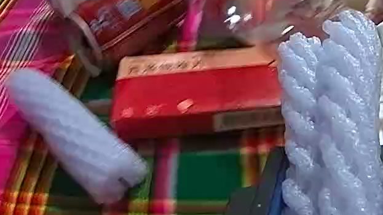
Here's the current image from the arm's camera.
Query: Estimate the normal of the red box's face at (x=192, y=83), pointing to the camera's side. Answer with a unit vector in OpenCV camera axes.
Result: [-0.10, -0.69, -0.71]
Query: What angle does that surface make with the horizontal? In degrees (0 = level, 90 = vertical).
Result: 1°
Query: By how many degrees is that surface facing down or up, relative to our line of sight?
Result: up by 48°
